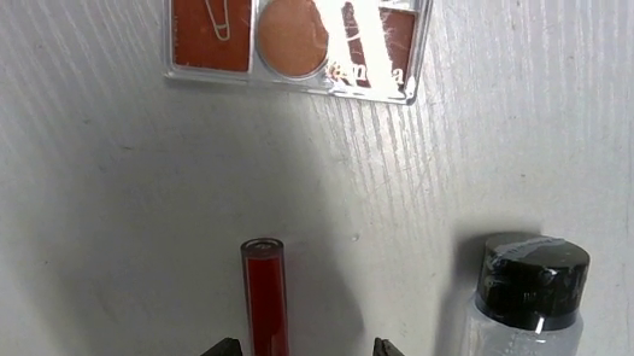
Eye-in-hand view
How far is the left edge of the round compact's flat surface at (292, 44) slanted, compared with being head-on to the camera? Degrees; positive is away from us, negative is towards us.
-3

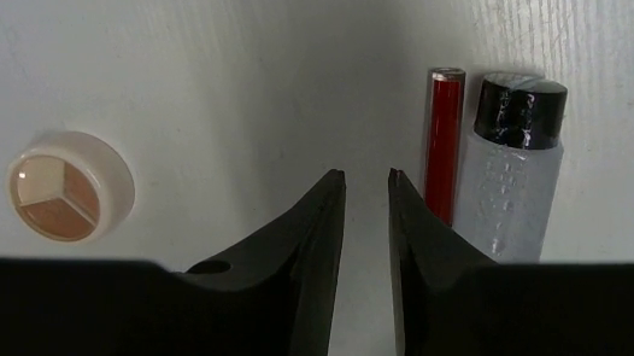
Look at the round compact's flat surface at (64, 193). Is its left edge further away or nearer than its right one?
Further away.

